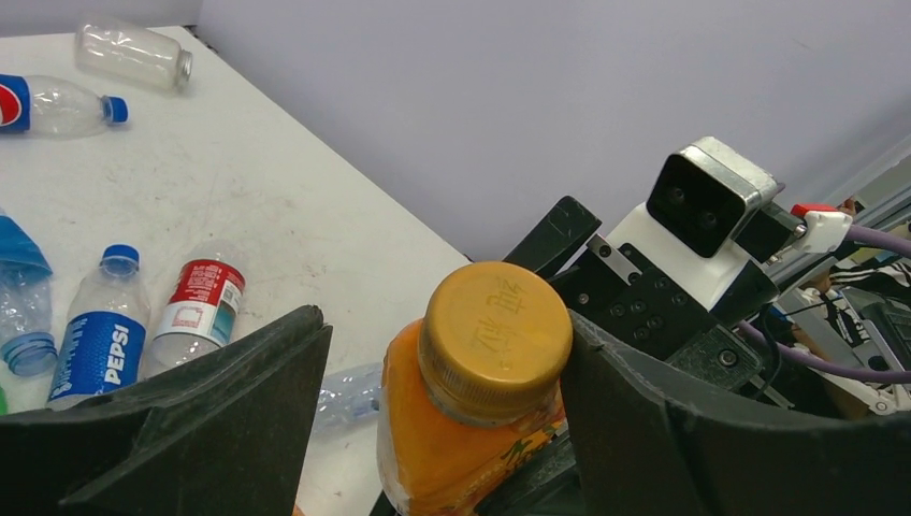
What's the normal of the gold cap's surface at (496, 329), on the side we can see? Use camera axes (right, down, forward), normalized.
(0.15, -0.59, -0.79)
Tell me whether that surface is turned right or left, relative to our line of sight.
right
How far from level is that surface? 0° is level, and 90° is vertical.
26 degrees
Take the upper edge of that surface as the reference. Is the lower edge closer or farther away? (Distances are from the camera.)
closer
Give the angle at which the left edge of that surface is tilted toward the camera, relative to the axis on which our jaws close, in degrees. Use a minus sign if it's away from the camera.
9
